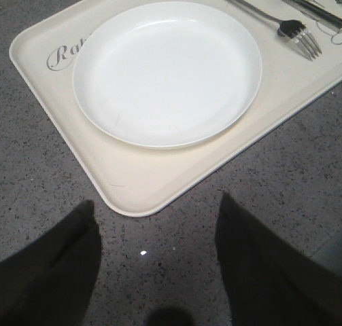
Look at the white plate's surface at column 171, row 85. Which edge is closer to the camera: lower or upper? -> Lower.
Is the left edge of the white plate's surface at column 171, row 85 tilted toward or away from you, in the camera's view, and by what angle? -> 5 degrees away.
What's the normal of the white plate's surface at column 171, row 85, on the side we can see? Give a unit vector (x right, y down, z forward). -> x=-0.07, y=-0.44, z=-0.90
